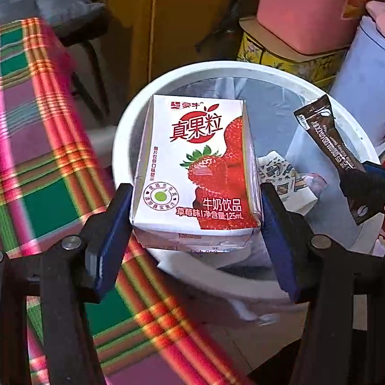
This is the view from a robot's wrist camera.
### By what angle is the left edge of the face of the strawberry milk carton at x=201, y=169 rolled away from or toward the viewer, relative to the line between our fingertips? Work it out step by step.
Normal (right, down, forward): [0.05, -0.43, -0.90]
Line between the fingertips: [1.00, 0.01, 0.00]
Result: 3 degrees toward the viewer

